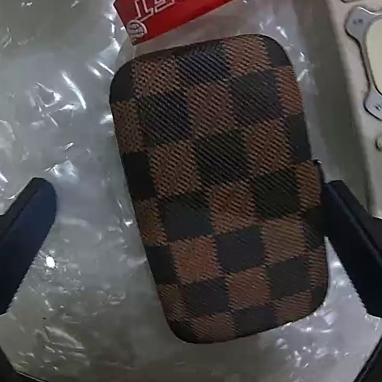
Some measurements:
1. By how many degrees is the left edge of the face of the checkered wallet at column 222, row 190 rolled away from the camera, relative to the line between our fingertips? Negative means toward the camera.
0
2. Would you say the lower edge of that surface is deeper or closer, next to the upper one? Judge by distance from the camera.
deeper
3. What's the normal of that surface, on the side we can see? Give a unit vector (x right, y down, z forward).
[0.01, 0.22, -0.98]
